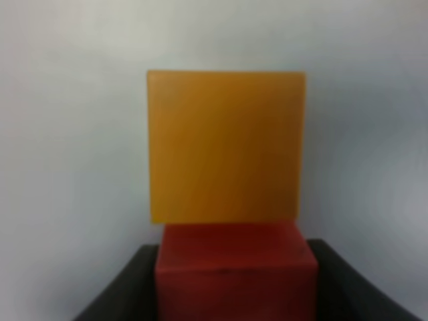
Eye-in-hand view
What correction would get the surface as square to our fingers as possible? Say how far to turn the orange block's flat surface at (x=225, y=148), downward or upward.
turn it down by 11 degrees

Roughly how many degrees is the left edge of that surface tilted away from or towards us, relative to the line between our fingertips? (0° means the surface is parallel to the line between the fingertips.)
towards by 3 degrees

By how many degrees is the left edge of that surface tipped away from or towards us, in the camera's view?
towards by 6 degrees

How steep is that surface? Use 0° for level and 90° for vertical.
1 degree

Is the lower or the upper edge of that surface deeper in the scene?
lower

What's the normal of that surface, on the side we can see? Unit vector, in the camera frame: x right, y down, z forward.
[0.08, 0.21, -0.98]

